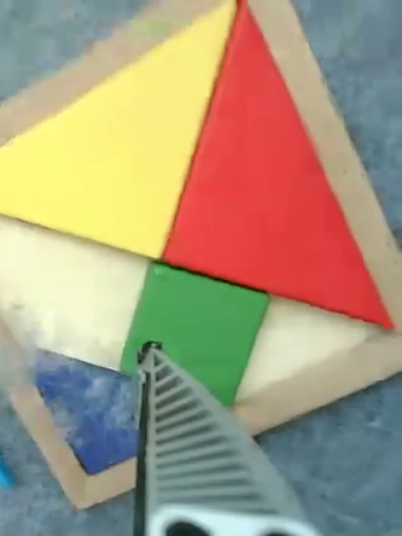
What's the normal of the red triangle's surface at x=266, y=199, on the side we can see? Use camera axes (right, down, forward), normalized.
(0.23, 0.20, -0.95)
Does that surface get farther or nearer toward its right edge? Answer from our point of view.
Farther.
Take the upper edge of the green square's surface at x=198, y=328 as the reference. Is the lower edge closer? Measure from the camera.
No.
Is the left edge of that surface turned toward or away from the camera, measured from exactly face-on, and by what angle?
11 deg toward.
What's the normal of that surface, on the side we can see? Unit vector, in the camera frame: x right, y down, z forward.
(0.19, 0.21, -0.96)
